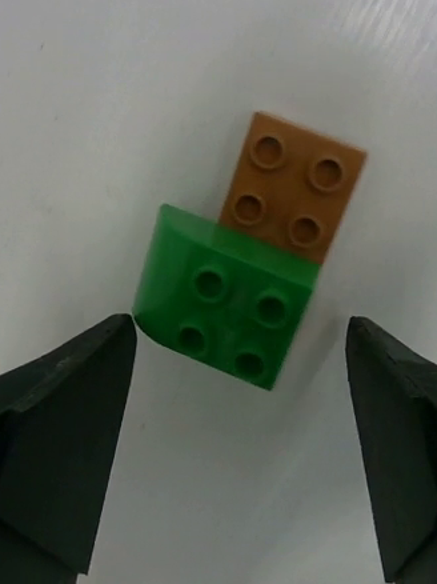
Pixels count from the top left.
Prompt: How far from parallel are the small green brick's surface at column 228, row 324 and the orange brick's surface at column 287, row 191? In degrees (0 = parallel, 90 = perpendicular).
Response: 8°

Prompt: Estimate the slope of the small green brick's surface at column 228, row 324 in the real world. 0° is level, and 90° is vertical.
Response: 2°

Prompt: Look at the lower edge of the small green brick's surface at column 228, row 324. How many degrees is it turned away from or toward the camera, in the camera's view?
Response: away from the camera by 29°

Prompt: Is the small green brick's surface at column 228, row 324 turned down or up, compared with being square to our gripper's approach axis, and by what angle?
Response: up by 28°

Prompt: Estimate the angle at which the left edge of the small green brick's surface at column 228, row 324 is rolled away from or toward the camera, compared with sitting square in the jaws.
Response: away from the camera by 6°

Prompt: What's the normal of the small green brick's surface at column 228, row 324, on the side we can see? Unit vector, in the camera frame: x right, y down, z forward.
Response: [-0.19, 0.42, -0.89]

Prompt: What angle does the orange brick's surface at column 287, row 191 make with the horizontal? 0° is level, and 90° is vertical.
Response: 5°

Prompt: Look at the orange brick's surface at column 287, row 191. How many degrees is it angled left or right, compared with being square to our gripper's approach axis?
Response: left by 7°

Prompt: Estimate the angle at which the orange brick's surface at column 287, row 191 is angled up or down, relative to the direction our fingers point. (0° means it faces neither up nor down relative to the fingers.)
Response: up by 36°

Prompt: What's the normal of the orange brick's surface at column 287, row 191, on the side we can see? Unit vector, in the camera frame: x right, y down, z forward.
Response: [-0.18, 0.29, -0.94]

